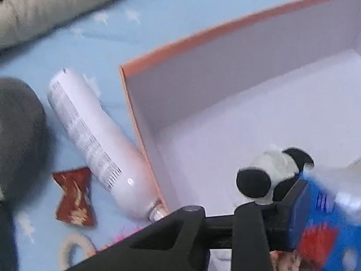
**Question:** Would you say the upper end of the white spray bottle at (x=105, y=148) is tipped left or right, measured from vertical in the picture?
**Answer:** left

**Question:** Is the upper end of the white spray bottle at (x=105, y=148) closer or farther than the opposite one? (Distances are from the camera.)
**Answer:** farther

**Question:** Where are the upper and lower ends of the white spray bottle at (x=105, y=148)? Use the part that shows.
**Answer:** (x=60, y=70) and (x=159, y=221)

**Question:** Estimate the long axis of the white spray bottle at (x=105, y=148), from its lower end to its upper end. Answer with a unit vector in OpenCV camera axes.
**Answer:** (-0.61, -0.66, 0.44)

